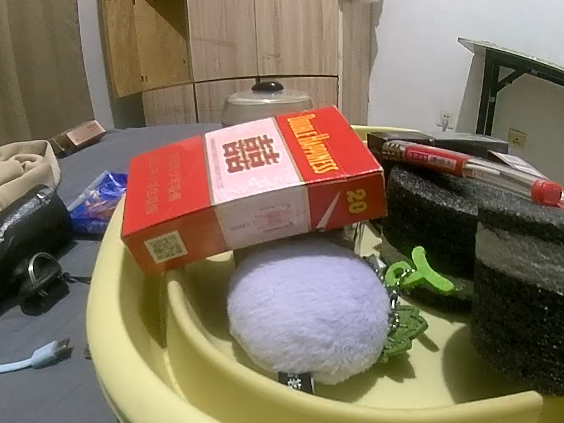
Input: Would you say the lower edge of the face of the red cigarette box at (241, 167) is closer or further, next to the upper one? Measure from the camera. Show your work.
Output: Normal (right, down, forward): (-0.13, -0.74, -0.66)
Result: closer
